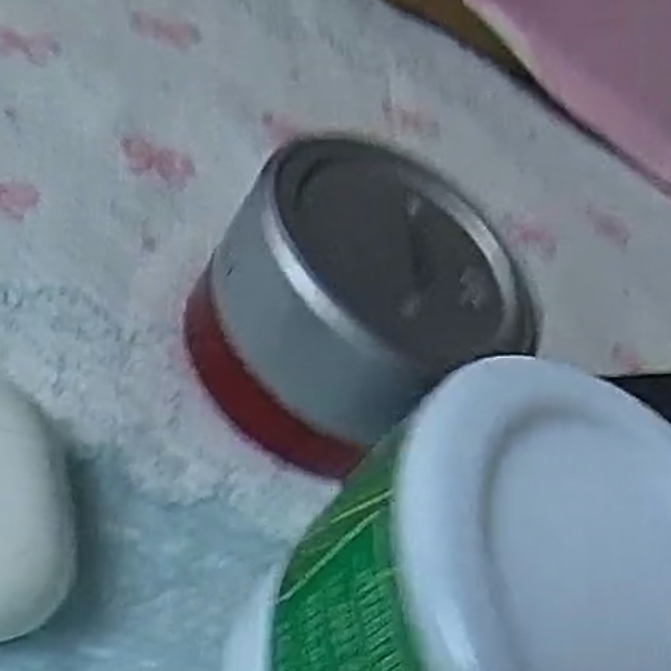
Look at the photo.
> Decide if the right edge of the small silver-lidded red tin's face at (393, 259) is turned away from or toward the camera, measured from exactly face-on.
Away from the camera
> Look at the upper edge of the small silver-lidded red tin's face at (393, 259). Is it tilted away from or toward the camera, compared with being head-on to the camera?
Away from the camera
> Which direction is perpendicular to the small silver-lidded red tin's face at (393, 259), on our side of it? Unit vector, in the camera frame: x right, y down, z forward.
(0.46, -0.52, -0.72)
